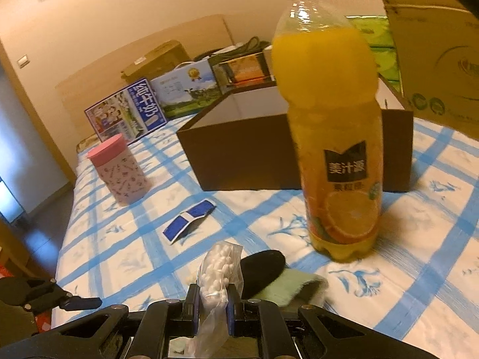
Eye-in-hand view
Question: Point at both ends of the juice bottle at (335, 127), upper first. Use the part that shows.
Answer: (301, 0) and (343, 260)

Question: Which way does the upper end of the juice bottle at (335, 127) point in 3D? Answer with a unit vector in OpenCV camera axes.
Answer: (-0.26, -0.88, -0.39)

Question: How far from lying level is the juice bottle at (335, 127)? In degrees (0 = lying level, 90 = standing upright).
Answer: 83°

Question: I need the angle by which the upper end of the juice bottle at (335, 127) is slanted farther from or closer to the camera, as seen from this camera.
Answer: Closer to the camera by 20°

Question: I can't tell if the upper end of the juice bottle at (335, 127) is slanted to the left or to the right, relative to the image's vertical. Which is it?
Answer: To the left

